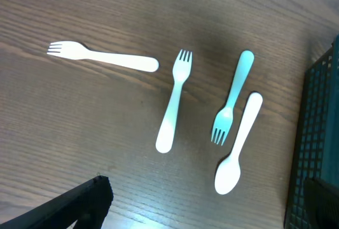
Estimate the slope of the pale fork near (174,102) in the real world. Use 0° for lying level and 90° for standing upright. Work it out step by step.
Ends: lower (161,152); upper (186,50)
Axis, upper to lower (right, down, forward): x=-0.23, y=0.96, z=-0.15
Up: x=-0.04, y=-0.19, z=-0.98
Result: 2°
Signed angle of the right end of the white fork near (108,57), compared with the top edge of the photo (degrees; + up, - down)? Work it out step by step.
Ends: right (158,66); left (47,46)
Result: -10
